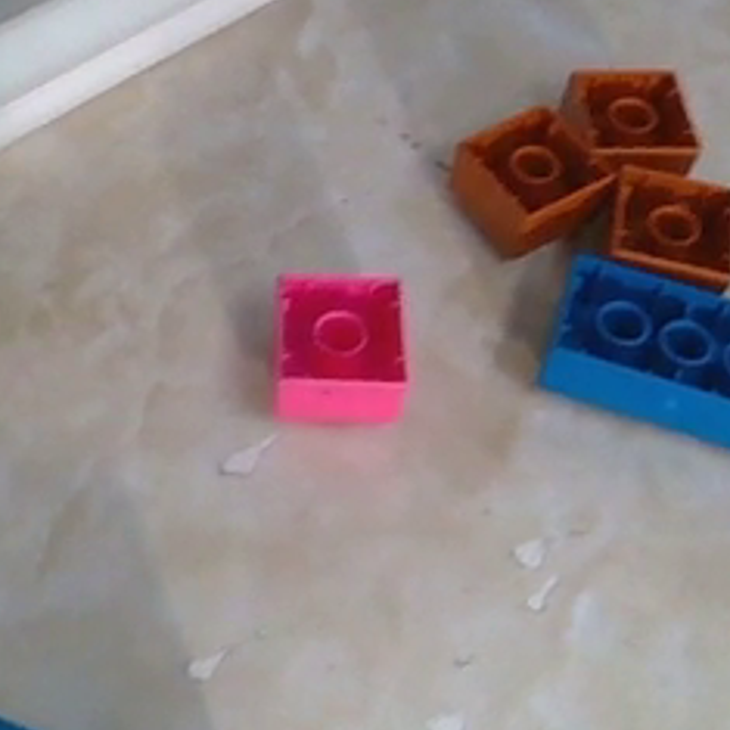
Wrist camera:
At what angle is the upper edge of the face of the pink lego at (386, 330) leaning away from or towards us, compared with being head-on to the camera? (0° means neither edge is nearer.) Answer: Away by 31°.
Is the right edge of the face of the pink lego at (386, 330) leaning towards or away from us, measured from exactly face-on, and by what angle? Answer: Away by 5°.
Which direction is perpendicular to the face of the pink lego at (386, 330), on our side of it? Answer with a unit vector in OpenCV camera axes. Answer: (0.06, -0.48, -0.87)
